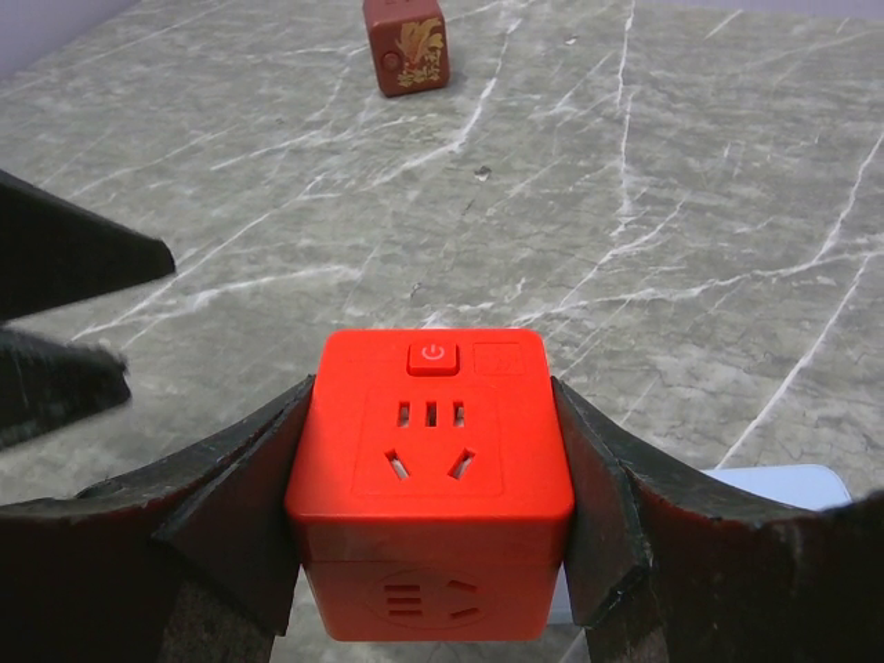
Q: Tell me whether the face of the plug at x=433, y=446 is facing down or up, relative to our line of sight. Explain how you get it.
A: Normal (right, down, forward): x=-0.02, y=-0.76, z=-0.64
Result: up
